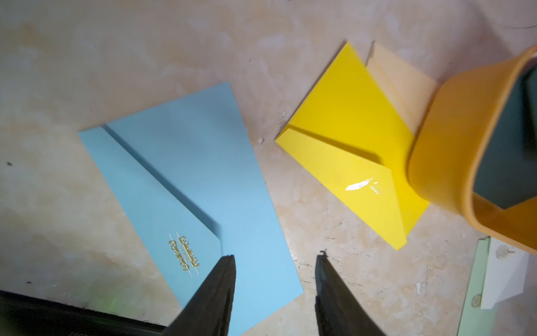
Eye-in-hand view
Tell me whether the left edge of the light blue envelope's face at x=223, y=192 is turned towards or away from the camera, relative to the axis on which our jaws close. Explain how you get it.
Normal (right, down, forward): x=0.28, y=0.21, z=-0.94
Line between the fingertips: x=1.00, y=0.00, z=-0.01
Result: towards the camera
